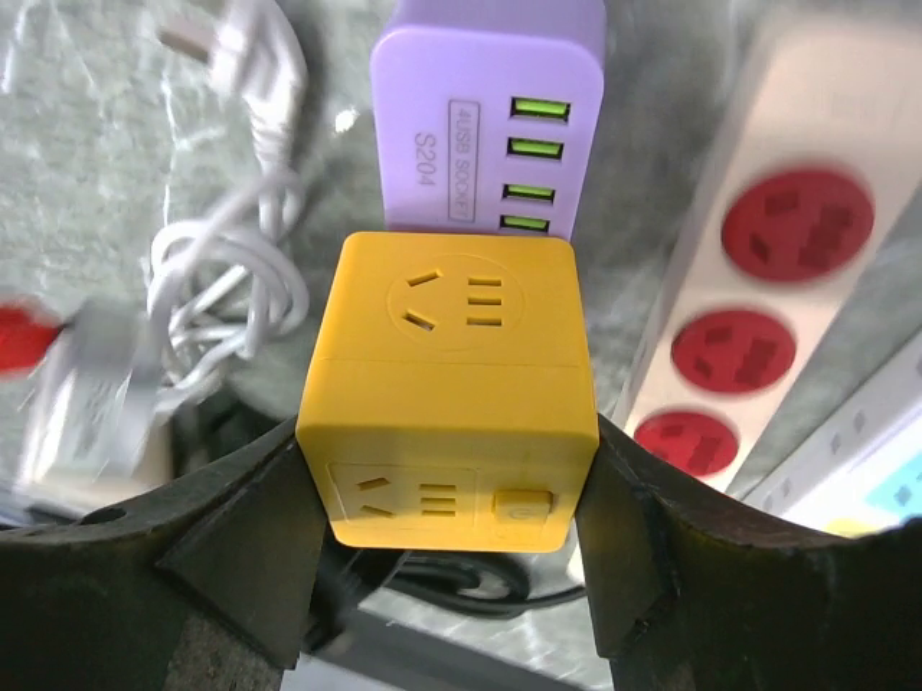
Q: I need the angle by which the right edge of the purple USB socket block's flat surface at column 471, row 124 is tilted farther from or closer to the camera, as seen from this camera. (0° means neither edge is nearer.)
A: closer by 8°
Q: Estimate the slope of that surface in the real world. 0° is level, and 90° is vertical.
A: 14°
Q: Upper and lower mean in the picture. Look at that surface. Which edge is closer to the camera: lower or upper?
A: upper
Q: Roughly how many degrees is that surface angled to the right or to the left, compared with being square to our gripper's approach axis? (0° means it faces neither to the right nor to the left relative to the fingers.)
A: left by 7°
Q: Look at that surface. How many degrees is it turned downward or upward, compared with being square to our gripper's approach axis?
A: up by 1°
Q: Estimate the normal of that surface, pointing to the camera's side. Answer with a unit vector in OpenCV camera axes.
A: (-0.14, 0.75, -0.65)
